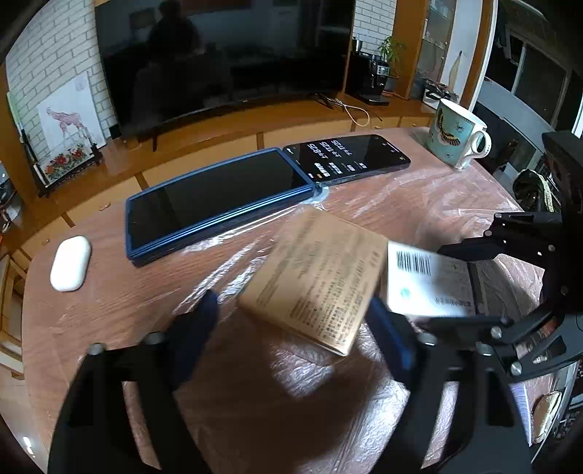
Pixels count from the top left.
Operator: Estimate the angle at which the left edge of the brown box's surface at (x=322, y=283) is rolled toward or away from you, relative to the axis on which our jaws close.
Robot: toward me by 1°
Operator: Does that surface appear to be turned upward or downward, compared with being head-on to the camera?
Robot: upward
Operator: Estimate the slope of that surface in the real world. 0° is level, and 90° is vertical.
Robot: 1°
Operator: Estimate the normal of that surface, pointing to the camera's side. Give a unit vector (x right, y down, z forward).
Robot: [0.05, -0.58, -0.81]
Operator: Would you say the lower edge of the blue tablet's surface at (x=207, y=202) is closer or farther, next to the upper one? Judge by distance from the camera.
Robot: closer
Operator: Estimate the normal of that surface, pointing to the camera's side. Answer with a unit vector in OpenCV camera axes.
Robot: [0.08, -0.58, -0.81]
